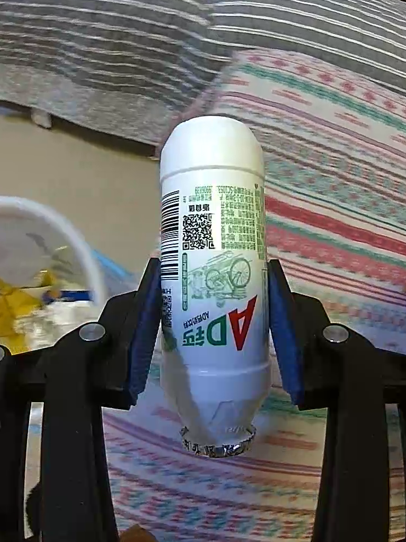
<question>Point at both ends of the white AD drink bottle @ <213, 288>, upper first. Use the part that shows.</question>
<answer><209, 116> and <218, 457></answer>
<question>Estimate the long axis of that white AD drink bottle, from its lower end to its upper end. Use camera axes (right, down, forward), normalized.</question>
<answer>(-0.02, -1.00, -0.02)</answer>
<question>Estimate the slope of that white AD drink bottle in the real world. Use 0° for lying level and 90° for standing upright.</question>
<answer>19°</answer>
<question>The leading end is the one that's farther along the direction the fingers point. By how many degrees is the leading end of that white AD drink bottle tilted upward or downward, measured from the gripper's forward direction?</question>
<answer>up by 62°</answer>
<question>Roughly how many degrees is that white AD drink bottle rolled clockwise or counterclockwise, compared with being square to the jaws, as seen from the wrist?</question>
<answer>CCW by 2°</answer>
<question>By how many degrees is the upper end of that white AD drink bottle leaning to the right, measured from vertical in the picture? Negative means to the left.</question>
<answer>-2</answer>
